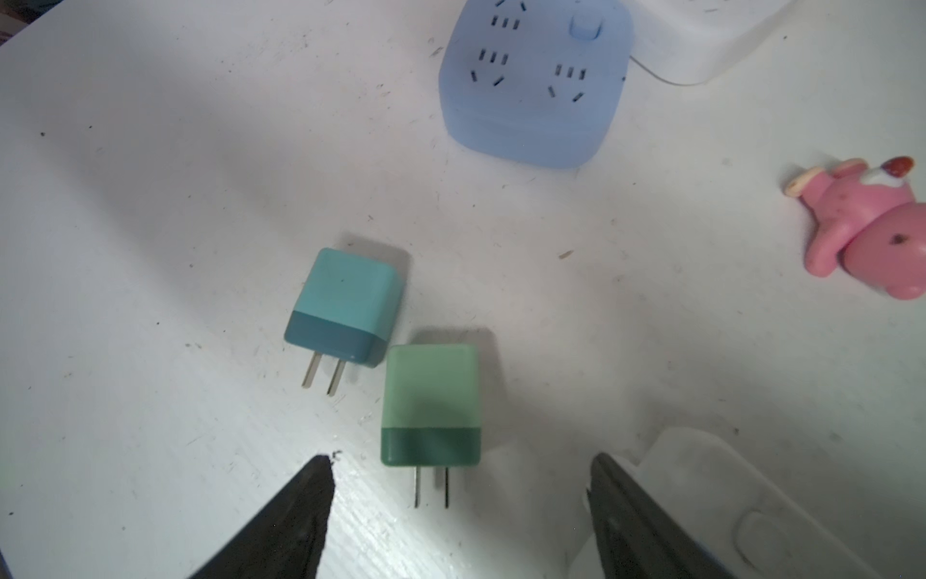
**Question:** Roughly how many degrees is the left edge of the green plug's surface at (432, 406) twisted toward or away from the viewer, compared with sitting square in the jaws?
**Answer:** Away by 4°

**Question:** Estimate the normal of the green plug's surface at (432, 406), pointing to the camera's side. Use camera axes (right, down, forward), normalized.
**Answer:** [-0.06, -0.32, -0.95]

